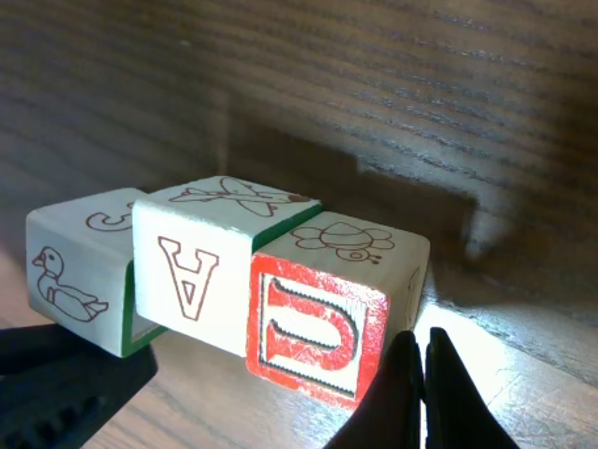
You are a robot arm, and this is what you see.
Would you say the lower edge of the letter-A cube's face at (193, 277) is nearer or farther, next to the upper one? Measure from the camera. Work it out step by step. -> Normal (right, down, forward): (-0.48, 0.24, -0.85)
Result: Farther.
